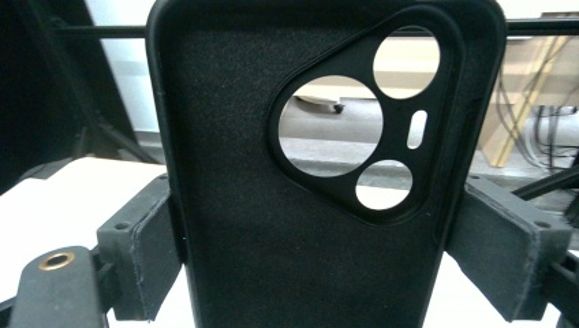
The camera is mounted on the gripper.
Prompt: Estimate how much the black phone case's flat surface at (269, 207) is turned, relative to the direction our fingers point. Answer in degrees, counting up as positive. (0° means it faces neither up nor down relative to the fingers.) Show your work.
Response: Normal (right, down, forward): [0.03, 0.38, -0.93]
Fingers: [-0.01, -0.31, 0.95]
Result: -4

